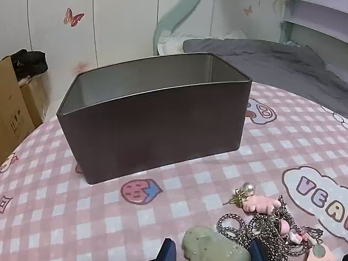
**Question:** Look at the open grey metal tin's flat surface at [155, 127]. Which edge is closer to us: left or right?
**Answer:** Left.

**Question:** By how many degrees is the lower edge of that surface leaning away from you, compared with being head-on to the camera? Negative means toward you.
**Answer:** 32

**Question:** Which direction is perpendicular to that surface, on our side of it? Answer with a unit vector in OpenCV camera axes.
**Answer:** [0.24, 0.54, -0.81]

